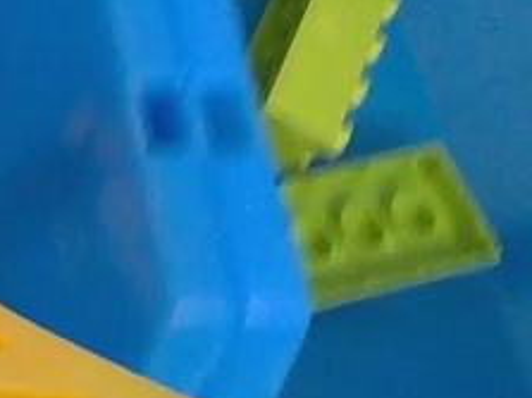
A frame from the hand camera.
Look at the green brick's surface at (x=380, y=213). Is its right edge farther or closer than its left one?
farther

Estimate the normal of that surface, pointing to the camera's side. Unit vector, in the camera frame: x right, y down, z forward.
[0.51, -0.14, -0.85]

